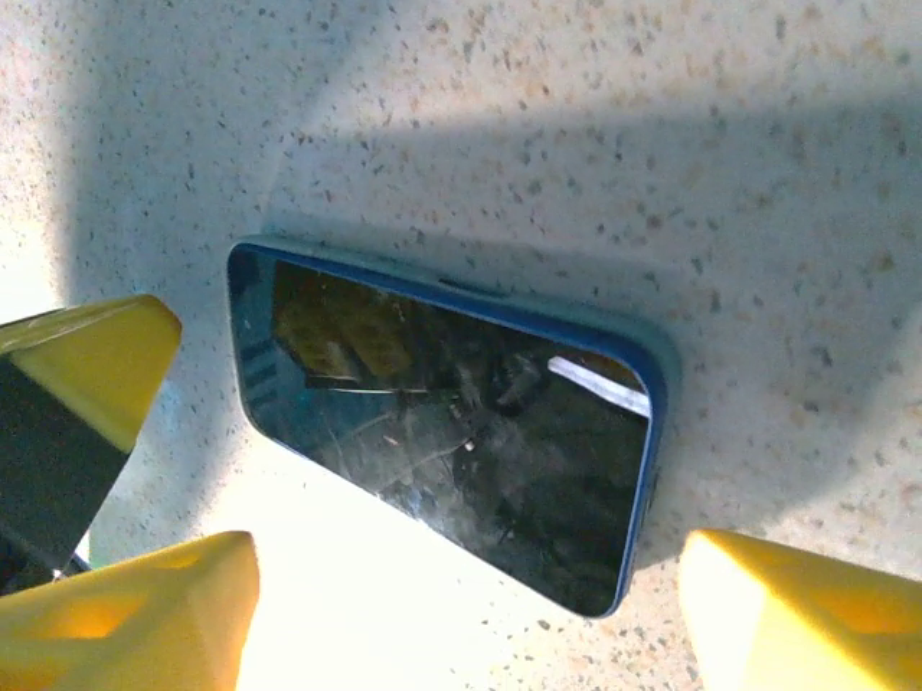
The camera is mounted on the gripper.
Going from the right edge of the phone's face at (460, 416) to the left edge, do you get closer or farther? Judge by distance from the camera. Farther.
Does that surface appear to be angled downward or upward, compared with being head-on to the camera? Downward.
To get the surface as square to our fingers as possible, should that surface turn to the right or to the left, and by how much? Turn it to the right by 35 degrees.
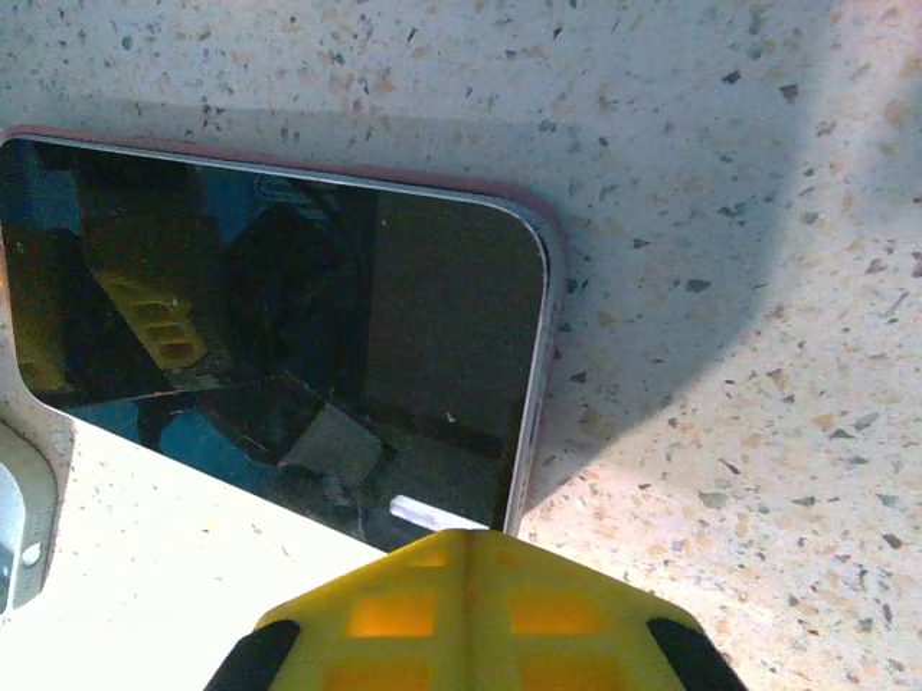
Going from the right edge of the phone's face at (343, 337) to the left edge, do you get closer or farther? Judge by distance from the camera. Farther.
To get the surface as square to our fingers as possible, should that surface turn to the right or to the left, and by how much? Turn it to the right by 25 degrees.
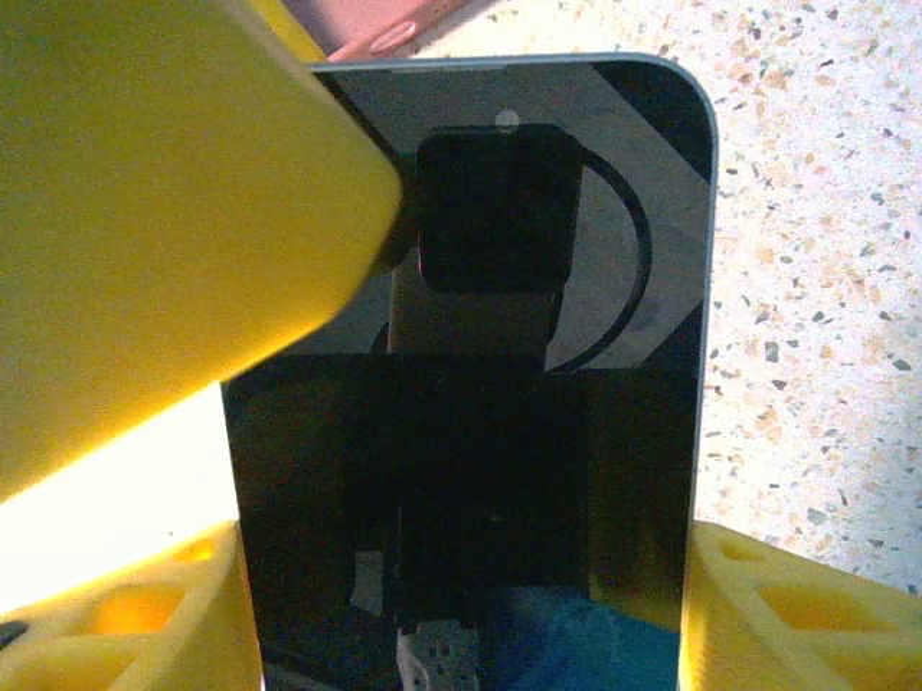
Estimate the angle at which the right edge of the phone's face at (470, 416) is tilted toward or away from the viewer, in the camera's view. 0 degrees.
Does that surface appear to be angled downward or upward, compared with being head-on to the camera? Downward.
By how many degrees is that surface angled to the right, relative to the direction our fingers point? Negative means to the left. 0
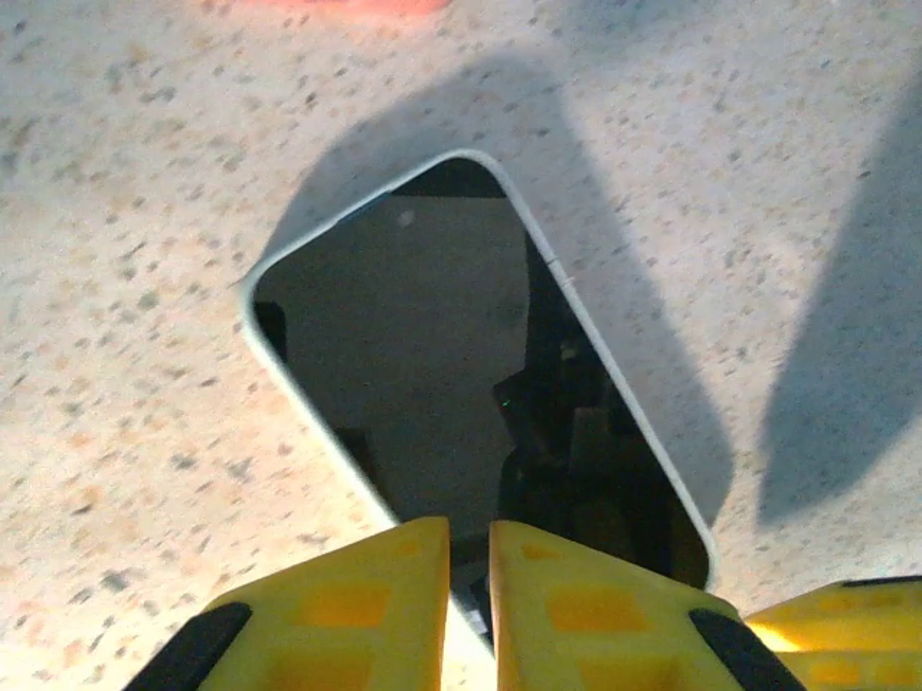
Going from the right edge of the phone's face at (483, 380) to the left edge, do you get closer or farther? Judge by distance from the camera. Closer.
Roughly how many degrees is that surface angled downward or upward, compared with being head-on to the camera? Downward by 6 degrees.
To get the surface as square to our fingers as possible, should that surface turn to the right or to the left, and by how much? Turn it to the left by 24 degrees.
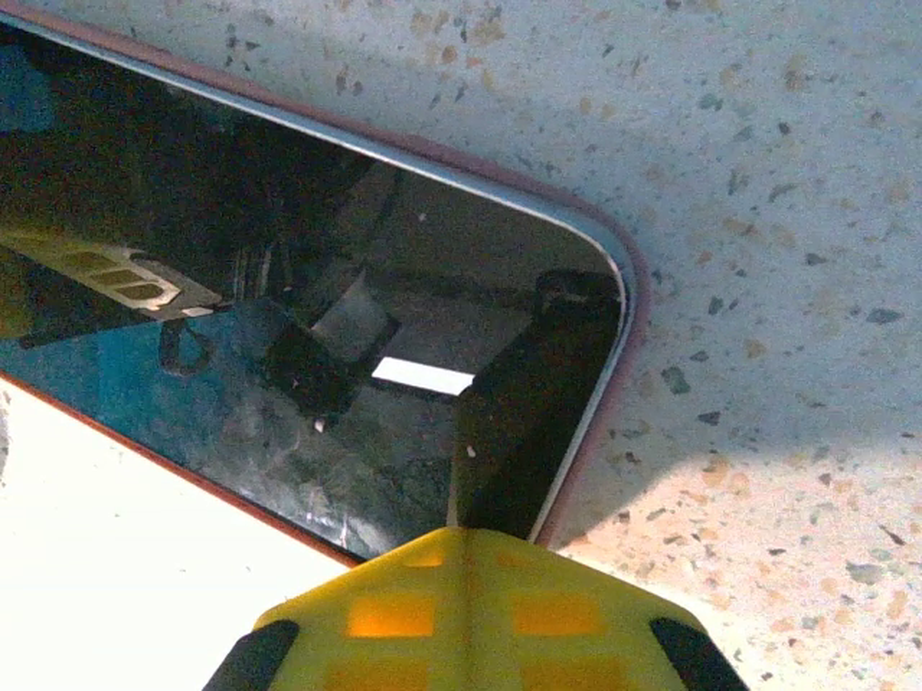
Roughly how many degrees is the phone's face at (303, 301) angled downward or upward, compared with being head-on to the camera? Downward by 15 degrees.
